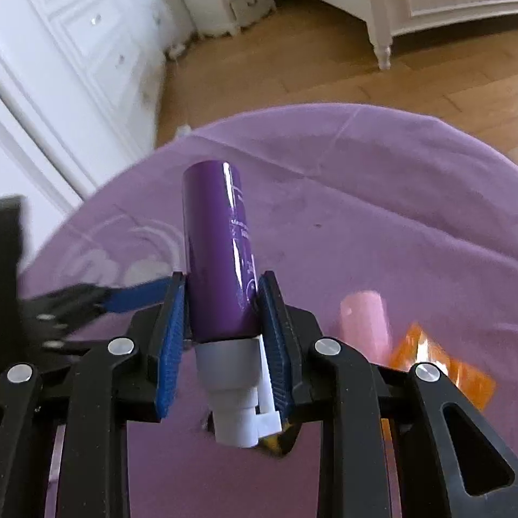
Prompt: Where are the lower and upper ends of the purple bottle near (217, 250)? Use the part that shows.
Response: (226, 340) and (207, 160)

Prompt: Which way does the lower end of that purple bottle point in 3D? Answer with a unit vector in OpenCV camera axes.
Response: [0.15, 0.92, -0.36]

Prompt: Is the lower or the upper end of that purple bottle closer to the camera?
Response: the lower end

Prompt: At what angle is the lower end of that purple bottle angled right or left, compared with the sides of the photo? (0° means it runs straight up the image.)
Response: right by 6 degrees

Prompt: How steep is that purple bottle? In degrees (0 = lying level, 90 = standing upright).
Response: 13 degrees

